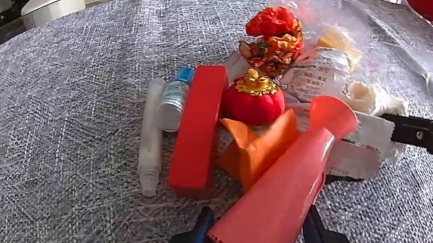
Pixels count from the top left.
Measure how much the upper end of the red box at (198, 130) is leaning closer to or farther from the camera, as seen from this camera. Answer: 30° farther
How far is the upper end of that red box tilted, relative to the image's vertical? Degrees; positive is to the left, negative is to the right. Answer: -11
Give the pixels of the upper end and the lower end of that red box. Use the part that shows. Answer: (213, 63) and (187, 196)
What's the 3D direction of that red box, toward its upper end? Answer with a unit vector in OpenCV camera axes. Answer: [0.14, -0.85, 0.50]
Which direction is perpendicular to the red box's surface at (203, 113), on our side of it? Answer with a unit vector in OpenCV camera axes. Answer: [-0.10, -0.53, -0.84]
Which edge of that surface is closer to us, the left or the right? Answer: right
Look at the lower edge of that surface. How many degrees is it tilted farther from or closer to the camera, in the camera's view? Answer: 34° closer
